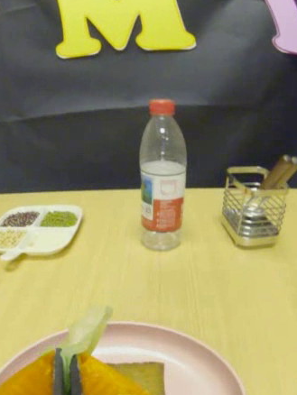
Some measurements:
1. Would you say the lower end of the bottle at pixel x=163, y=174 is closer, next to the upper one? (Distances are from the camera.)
no
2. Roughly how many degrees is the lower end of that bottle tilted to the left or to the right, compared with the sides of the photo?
1 deg left
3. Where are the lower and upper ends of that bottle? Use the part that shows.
x=159, y=250 and x=161, y=99
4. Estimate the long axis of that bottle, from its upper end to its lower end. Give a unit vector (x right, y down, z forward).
[-0.01, 0.95, 0.31]
